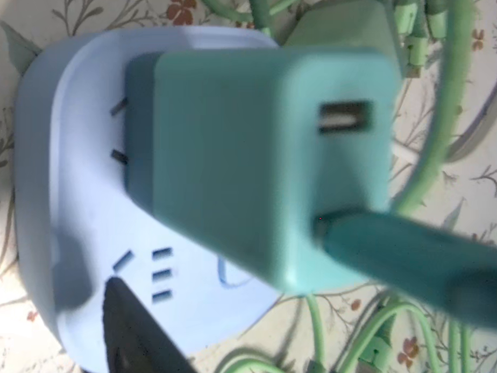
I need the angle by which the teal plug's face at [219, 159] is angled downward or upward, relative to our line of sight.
10° down
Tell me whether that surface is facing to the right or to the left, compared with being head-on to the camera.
left
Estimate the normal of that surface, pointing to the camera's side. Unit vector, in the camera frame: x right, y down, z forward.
(-0.66, 0.15, -0.74)
